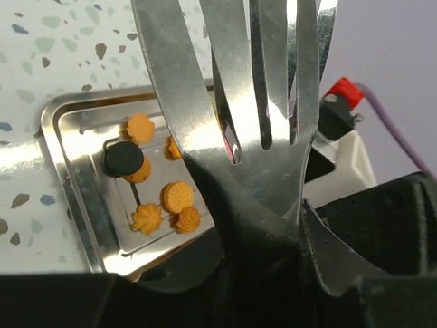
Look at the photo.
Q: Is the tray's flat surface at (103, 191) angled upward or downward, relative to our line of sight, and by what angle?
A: 6 deg upward.
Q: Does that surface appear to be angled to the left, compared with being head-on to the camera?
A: No.
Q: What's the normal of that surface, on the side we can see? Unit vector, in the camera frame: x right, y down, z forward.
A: x=0.67, y=-0.15, z=-0.73
